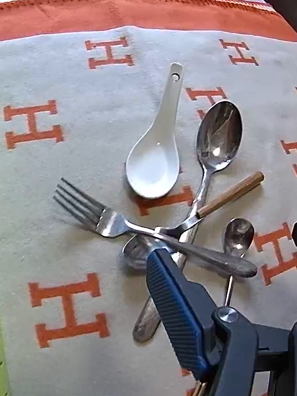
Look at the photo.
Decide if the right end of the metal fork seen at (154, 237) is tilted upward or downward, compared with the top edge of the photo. Downward.
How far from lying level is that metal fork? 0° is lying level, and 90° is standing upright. 3 degrees.
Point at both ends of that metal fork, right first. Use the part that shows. (256, 273) and (51, 198)
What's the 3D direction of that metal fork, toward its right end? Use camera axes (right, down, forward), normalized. [0.94, 0.34, 0.06]
